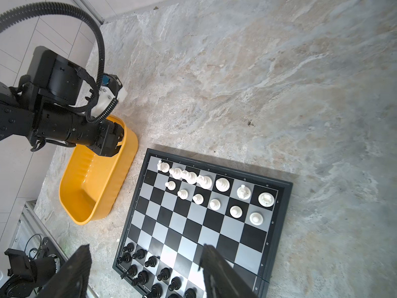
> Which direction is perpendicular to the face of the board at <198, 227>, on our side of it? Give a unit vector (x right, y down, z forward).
[-0.29, -0.27, -0.92]
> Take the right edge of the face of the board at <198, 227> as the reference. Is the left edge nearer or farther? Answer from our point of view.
farther
